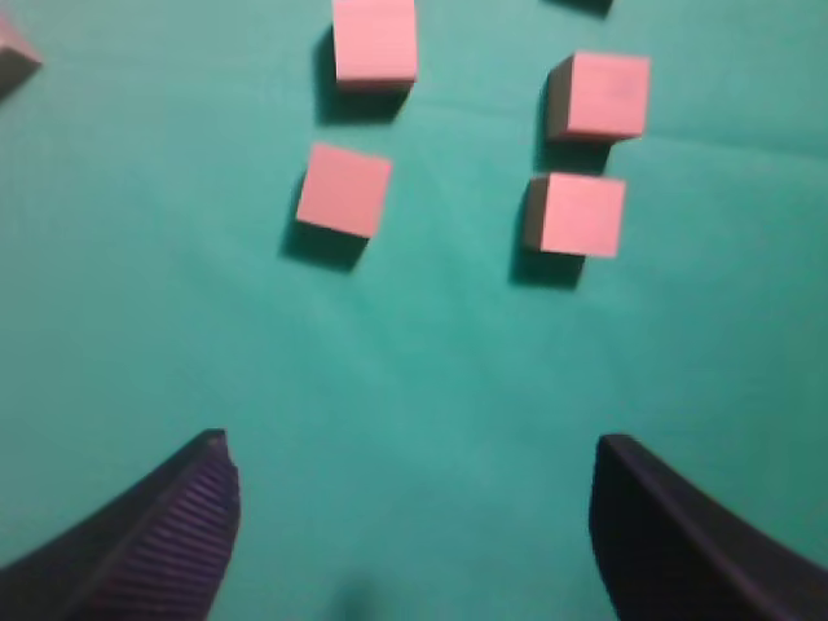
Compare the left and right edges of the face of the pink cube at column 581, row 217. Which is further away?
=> right
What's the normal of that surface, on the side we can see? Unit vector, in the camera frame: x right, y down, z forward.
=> [0.13, 0.10, -0.99]
